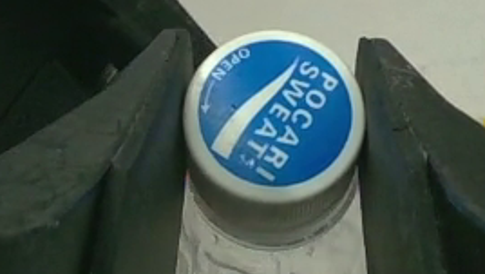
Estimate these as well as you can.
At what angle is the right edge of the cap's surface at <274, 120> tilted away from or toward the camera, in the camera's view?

0°.

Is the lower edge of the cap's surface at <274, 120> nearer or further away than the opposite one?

Nearer.

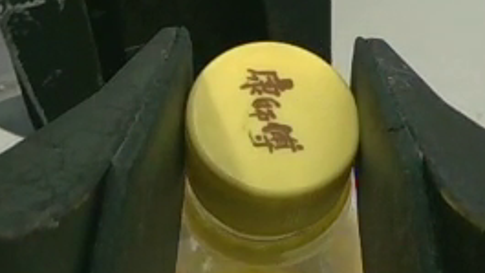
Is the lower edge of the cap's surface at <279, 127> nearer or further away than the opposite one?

Nearer.

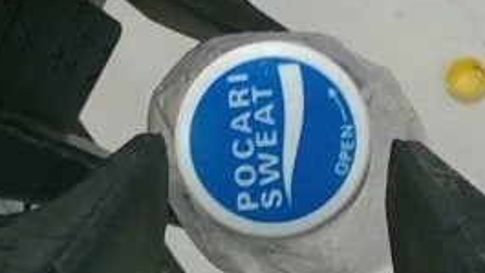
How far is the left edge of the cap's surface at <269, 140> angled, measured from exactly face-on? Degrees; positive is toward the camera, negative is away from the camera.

-6

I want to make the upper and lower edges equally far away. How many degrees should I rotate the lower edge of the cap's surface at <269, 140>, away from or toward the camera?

Turn it away from the camera by 3°.

